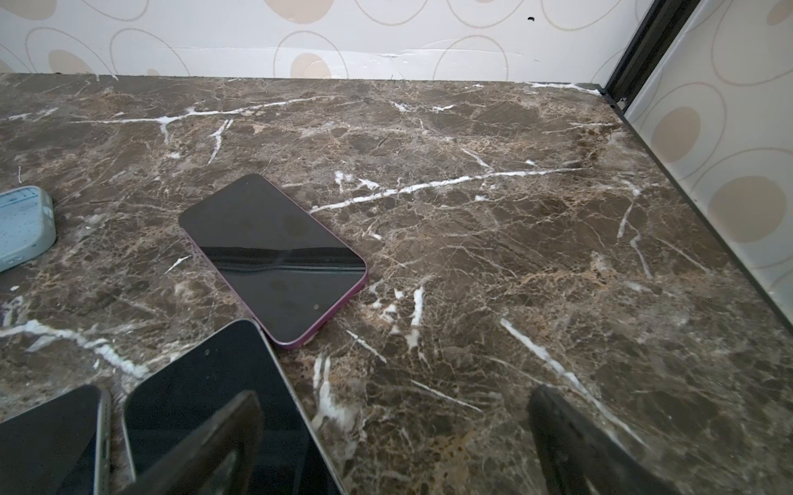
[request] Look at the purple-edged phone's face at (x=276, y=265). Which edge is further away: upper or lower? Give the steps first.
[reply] Normal (right, down, forward): (0.00, -0.60, -0.80)
Result: Upper
